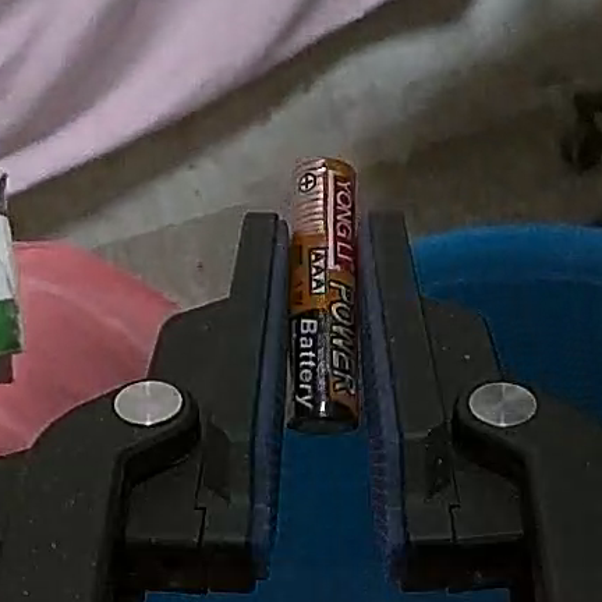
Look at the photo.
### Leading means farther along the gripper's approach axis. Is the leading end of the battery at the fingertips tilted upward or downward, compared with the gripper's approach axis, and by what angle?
upward by 21 degrees

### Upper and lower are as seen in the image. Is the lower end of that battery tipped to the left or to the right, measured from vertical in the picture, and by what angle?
0 degrees

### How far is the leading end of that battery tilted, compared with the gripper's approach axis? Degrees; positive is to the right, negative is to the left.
1

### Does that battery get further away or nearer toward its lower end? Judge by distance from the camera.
nearer

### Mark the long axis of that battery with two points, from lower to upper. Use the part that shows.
x=323, y=431 and x=324, y=159

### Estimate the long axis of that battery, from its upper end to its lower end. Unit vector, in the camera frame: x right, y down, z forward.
(-0.02, 0.82, -0.57)

